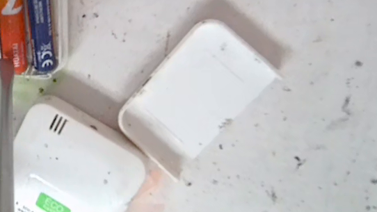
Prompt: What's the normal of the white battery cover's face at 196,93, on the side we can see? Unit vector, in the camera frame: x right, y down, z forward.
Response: [0.09, 0.25, -0.96]

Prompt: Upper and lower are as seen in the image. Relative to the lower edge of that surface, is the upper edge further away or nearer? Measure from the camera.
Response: nearer

